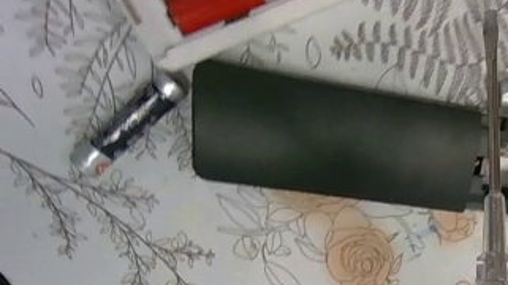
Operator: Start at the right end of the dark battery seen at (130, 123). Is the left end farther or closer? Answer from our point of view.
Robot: farther
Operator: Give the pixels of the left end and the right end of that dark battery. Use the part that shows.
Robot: (80, 170) and (180, 77)
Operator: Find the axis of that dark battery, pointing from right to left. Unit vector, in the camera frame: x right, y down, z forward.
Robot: (-0.72, 0.67, 0.16)
